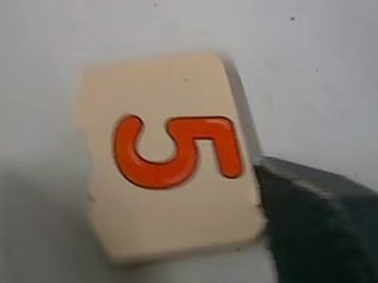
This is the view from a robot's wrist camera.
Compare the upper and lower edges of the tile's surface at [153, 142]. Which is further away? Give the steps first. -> Normal (right, down, forward): [0.06, -0.38, -0.92]
Result: Upper
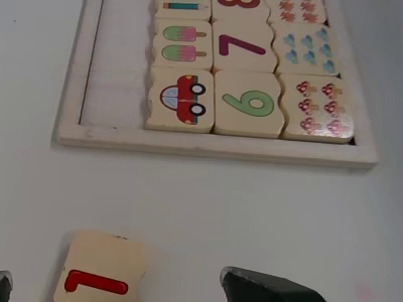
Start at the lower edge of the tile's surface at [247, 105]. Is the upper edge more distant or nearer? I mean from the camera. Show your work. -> Normal (right, down, forward): [0.21, -0.64, -0.74]
Result: More distant
